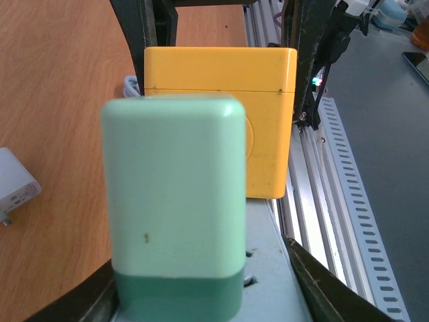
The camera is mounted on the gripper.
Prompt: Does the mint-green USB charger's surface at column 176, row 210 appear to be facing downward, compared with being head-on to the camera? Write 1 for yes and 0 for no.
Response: 1

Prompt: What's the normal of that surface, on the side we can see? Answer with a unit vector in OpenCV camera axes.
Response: (-0.03, 0.20, -0.98)

